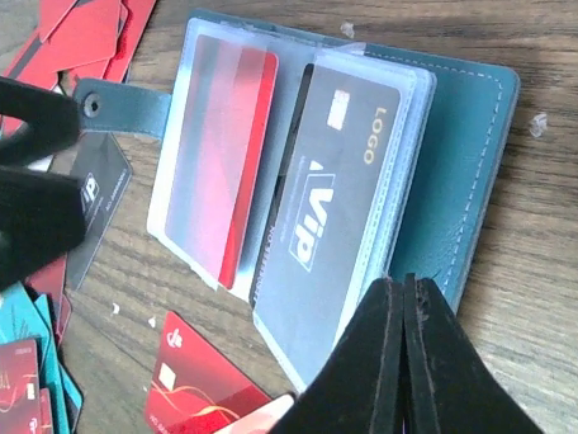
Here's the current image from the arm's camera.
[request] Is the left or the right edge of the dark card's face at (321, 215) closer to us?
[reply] the right edge
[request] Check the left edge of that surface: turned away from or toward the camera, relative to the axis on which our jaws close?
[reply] away from the camera
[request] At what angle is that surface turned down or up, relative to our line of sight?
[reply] up by 3°
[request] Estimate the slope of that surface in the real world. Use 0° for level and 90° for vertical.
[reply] 16°
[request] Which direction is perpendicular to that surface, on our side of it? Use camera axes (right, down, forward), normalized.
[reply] [-0.88, -0.04, -0.48]
